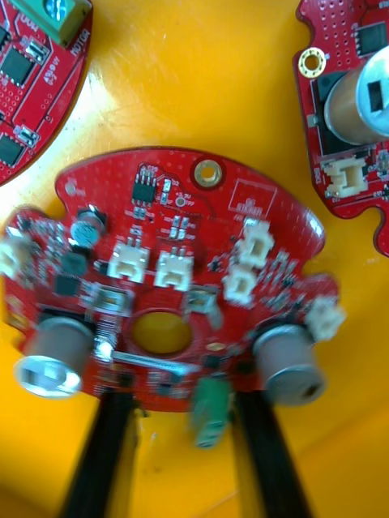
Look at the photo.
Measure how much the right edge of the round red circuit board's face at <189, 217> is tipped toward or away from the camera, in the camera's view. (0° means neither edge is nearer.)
Toward by 1 degree
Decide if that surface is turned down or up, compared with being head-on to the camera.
Down
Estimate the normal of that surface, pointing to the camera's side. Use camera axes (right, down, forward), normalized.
(0.00, 0.50, -0.87)
